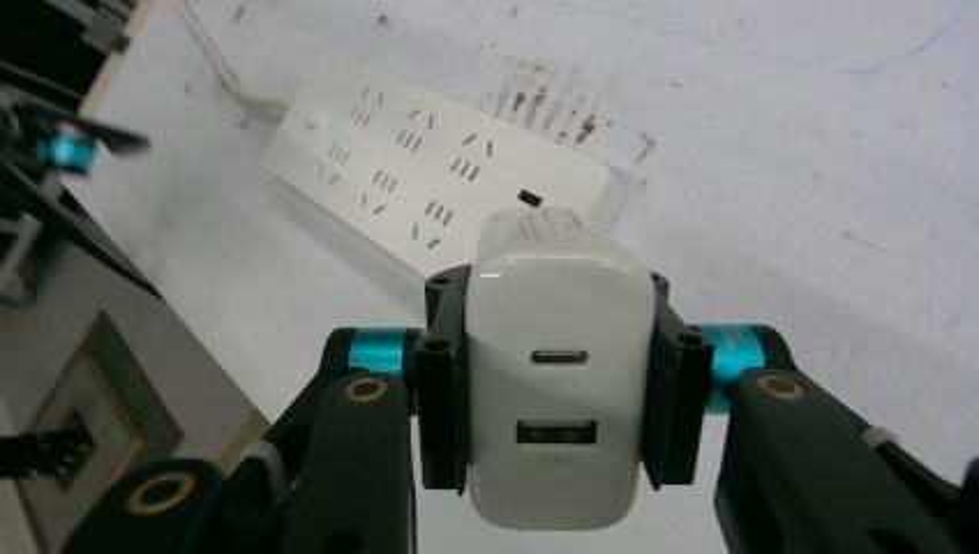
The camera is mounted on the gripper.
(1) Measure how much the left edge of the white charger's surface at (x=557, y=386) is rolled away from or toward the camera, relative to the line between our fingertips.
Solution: away from the camera by 1 deg
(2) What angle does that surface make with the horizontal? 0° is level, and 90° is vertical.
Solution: 38 deg
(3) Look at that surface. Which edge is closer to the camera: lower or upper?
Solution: the upper edge
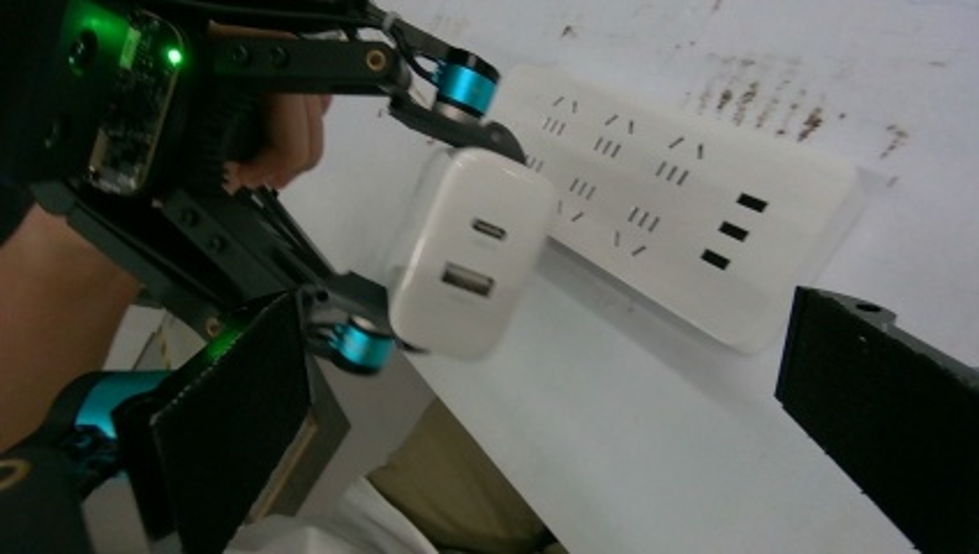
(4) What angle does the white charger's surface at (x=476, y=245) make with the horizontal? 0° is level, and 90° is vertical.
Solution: 56 deg
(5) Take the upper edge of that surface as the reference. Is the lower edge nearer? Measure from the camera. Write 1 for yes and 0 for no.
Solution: 0
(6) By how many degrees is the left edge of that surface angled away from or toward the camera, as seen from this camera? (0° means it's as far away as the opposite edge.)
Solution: toward the camera by 6 deg
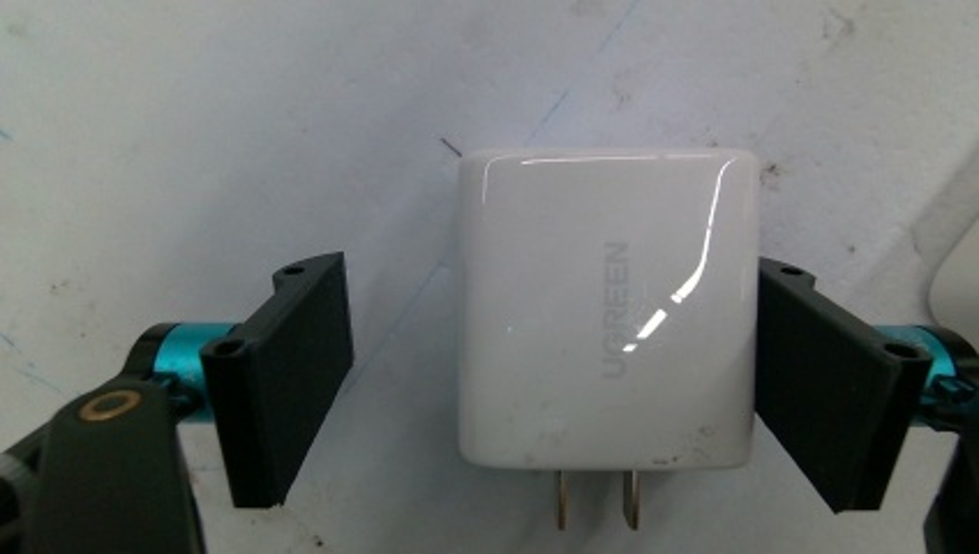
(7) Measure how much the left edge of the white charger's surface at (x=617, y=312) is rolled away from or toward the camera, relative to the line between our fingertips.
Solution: away from the camera by 2 deg
